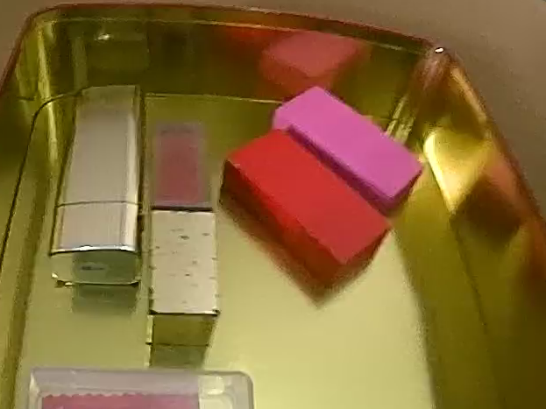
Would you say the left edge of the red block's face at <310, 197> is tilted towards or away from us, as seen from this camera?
towards us
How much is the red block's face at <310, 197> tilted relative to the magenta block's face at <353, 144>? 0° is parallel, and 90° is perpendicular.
2°
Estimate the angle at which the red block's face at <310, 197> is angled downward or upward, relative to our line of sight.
upward by 40°
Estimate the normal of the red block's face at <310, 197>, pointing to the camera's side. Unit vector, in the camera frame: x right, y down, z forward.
[0.17, -0.61, -0.77]
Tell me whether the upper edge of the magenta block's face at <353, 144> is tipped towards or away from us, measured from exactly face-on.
away from us
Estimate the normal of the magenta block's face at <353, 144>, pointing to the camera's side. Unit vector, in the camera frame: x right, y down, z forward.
[0.19, -0.59, -0.78]
